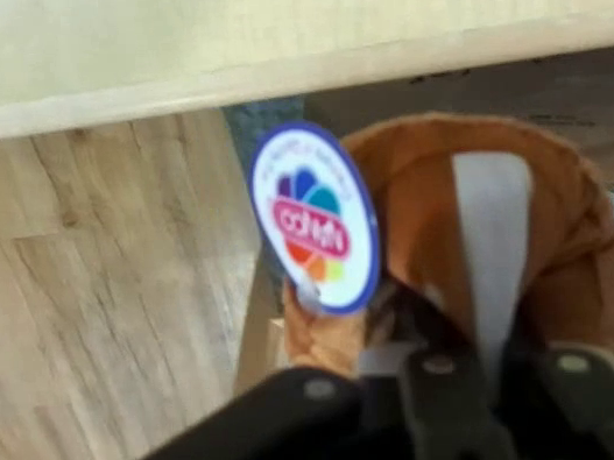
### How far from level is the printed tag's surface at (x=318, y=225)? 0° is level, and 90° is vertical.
45 degrees

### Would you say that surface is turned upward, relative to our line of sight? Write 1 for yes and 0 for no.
0

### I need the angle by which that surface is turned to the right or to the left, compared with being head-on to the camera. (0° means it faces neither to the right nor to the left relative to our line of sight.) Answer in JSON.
{"direction": "left", "degrees": 48}

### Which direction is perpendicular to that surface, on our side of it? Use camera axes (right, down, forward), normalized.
x=-0.74, y=0.22, z=-0.64

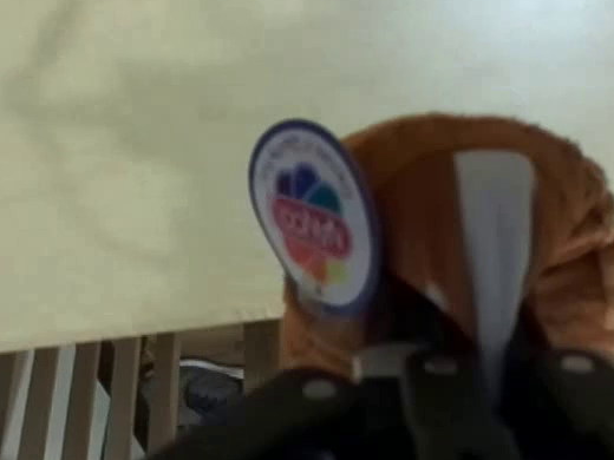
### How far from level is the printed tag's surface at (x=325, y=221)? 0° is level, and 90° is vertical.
50 degrees

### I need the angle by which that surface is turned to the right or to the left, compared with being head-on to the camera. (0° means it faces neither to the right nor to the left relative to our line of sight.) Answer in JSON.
{"direction": "left", "degrees": 41}

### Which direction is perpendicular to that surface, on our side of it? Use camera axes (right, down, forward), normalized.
x=-0.66, y=0.22, z=-0.72

